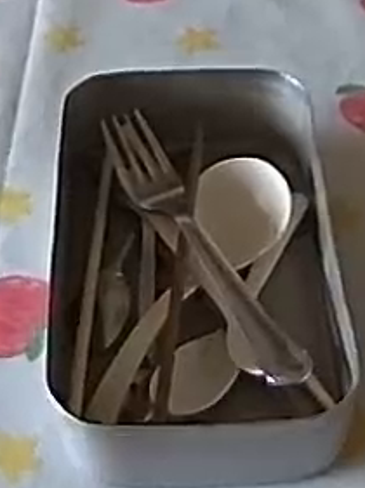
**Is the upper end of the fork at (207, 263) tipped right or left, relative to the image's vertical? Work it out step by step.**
Ends: upper (112, 121); lower (307, 401)
Result: left

